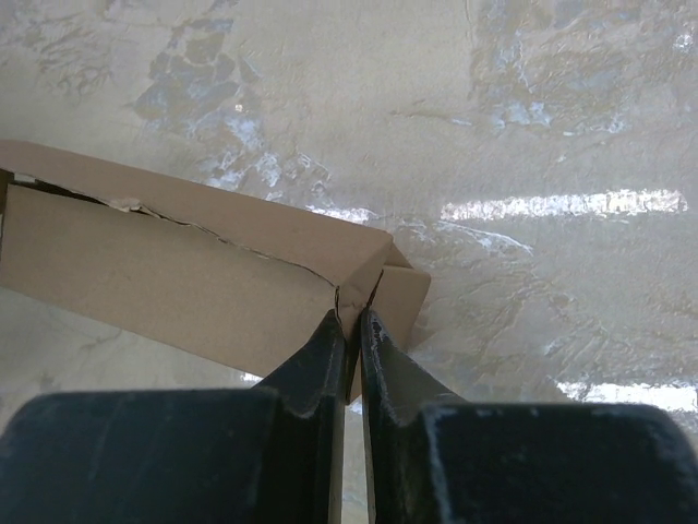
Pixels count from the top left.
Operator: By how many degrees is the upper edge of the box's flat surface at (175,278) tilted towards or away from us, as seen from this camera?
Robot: Towards by 4 deg
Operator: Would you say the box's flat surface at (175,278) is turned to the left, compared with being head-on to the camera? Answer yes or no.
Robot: Yes
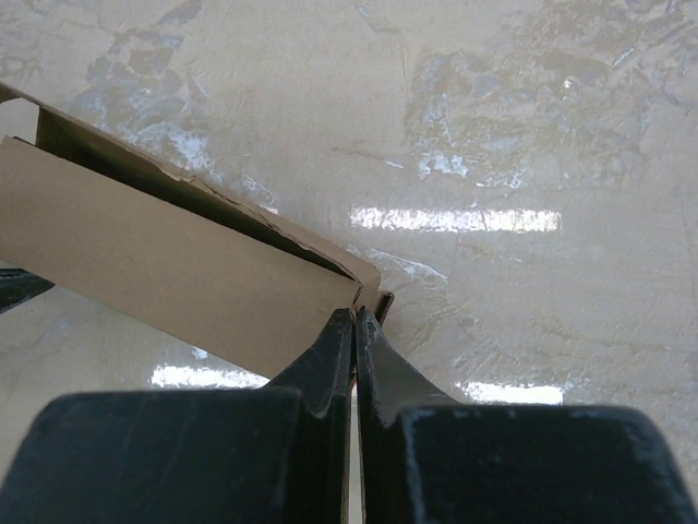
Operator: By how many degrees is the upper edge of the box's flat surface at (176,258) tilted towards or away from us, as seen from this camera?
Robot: Away by 8 deg
